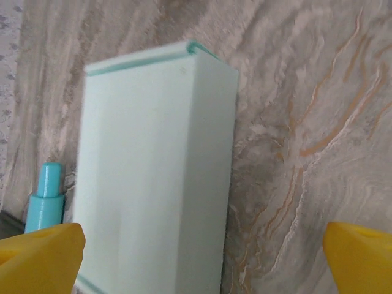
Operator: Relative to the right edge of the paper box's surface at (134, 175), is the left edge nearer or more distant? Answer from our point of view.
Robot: more distant
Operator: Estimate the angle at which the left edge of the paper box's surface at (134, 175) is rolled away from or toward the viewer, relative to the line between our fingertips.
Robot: away from the viewer by 35 deg
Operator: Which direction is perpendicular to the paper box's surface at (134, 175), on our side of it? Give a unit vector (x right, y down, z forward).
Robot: (-0.59, -0.04, -0.81)
